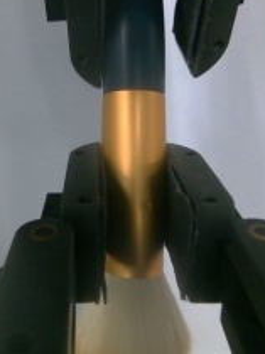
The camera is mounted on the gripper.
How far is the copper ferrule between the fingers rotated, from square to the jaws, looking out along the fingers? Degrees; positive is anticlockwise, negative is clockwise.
0
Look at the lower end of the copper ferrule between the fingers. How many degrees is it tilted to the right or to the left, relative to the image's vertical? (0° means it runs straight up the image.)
0 deg
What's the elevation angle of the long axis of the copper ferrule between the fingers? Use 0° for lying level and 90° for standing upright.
11 deg
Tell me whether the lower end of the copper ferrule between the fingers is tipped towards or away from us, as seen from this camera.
Away from us
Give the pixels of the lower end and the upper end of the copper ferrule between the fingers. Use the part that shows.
[136, 277] and [137, 90]
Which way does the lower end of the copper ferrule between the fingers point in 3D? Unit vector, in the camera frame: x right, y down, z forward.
(-0.01, 0.99, 0.16)
